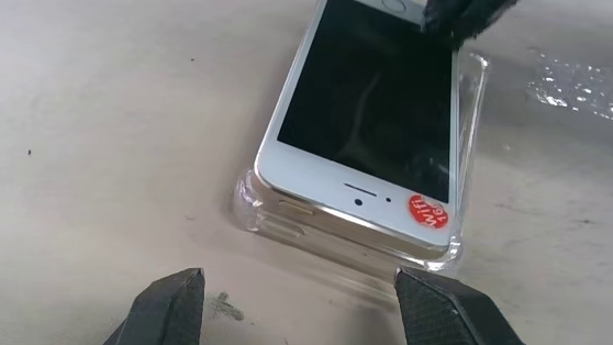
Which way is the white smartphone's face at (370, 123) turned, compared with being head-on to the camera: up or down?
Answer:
Up
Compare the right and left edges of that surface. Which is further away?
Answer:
The right edge
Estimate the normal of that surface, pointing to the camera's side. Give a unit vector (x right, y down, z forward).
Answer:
(0.22, -0.65, -0.73)
